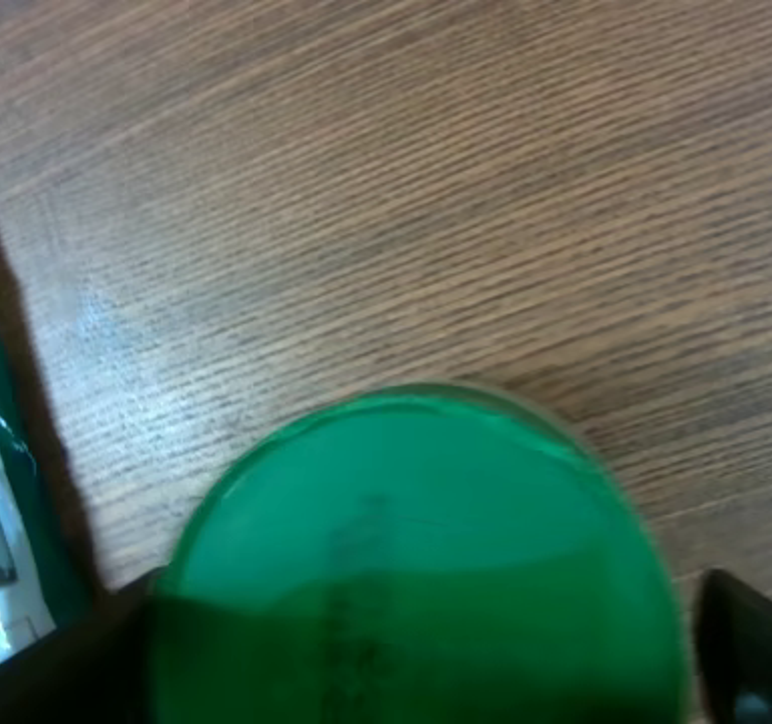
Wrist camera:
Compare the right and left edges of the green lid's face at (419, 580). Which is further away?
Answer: left
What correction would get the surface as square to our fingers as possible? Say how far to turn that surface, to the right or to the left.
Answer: turn it right by 7 deg
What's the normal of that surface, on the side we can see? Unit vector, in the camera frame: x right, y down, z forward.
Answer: x=-0.19, y=0.00, z=-0.98
